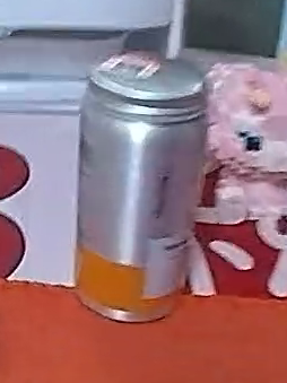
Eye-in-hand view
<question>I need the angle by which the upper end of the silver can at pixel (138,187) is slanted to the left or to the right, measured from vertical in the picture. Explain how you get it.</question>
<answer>Ends: upper (143,52); lower (129,323)
Result: Right by 3 degrees.</answer>
